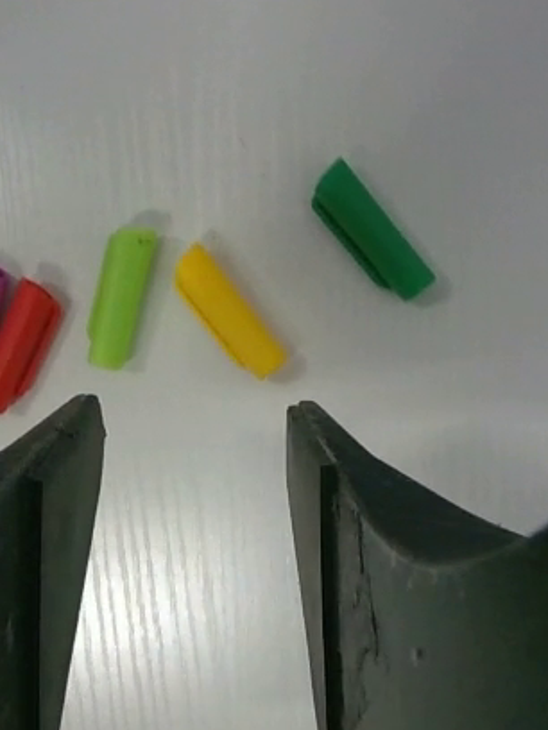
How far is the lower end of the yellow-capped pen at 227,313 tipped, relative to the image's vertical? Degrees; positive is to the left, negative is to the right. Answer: -39
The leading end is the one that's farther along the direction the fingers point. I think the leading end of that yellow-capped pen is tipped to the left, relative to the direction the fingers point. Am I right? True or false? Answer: True.
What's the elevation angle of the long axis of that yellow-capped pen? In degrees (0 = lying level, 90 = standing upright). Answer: 2°.
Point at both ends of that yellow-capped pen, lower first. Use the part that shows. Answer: 273,371 and 180,255
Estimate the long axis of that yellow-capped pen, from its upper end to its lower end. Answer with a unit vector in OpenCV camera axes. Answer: [0.63, 0.78, 0.05]
